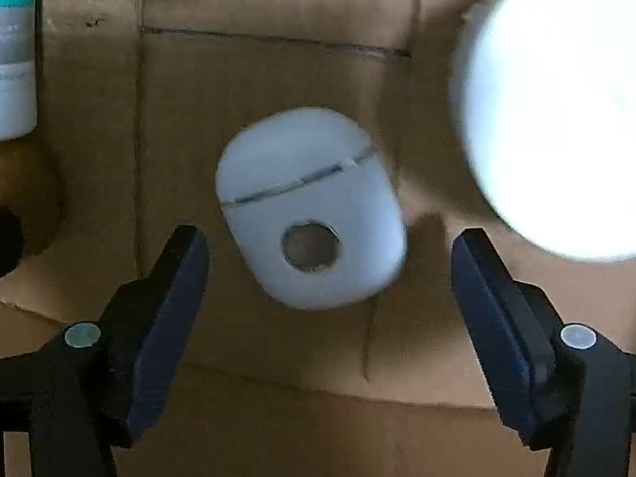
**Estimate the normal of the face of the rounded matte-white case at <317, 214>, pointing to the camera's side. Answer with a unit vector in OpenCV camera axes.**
(-0.15, 0.38, -0.91)

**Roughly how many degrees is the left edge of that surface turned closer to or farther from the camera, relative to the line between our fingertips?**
Farther by 7°

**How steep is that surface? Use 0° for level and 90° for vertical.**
4°

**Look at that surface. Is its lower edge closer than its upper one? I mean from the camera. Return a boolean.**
False

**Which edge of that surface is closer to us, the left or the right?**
Right

